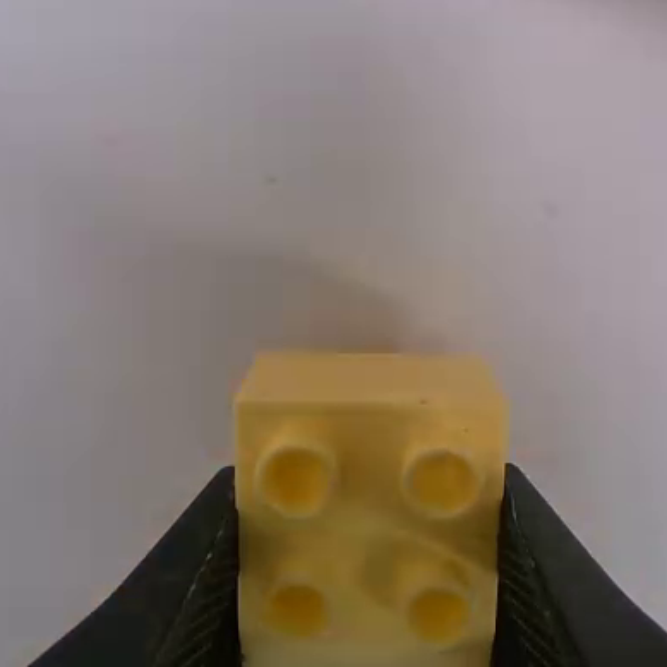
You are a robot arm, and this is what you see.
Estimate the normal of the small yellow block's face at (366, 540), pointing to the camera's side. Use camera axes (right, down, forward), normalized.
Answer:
x=-0.05, y=0.15, z=-0.99
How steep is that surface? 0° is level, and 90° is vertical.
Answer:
13°
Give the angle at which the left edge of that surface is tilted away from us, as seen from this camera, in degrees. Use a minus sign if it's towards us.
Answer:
0
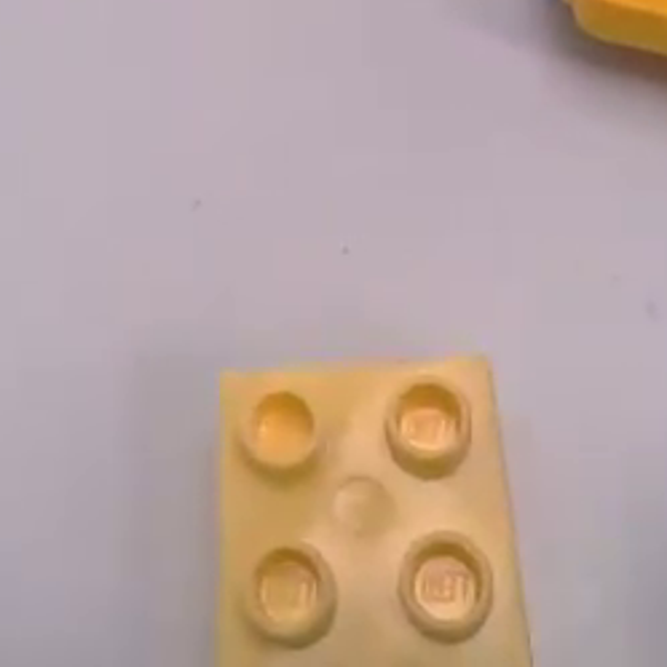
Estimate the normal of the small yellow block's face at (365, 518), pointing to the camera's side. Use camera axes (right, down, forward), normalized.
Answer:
x=-0.05, y=-0.35, z=-0.93
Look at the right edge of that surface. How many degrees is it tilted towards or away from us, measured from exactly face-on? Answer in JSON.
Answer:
{"direction": "towards", "degrees": 2}
